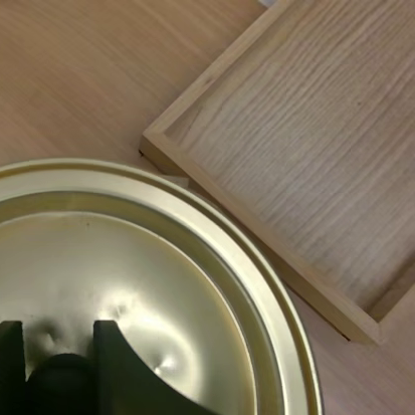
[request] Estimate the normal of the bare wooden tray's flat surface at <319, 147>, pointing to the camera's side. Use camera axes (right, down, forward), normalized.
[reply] [0.22, -0.21, -0.95]
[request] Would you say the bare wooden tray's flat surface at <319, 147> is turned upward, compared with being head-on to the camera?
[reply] yes
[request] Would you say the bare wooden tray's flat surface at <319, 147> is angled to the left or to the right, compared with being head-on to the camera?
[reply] to the right
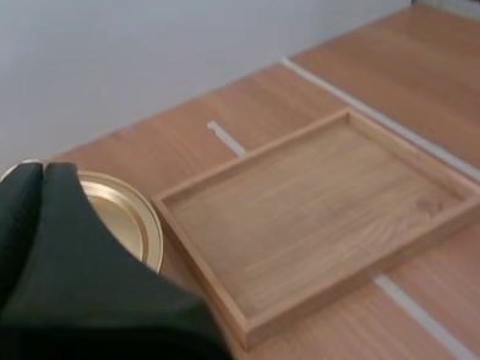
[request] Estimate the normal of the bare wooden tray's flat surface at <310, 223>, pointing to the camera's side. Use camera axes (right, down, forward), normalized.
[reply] [-0.01, -0.69, -0.72]
